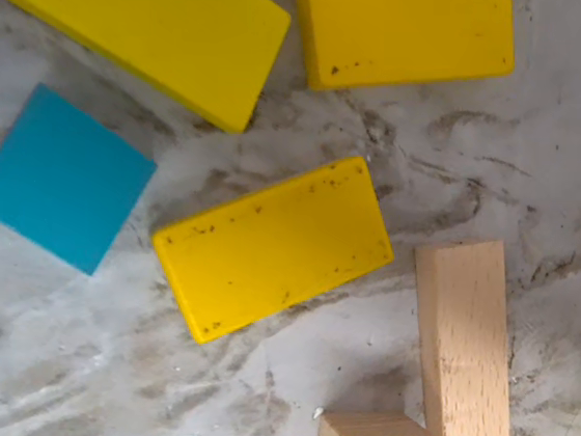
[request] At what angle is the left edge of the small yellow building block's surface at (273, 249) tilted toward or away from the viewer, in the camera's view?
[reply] 13° toward
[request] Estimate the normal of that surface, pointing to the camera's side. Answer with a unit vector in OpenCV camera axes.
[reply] x=0.25, y=0.03, z=-0.97
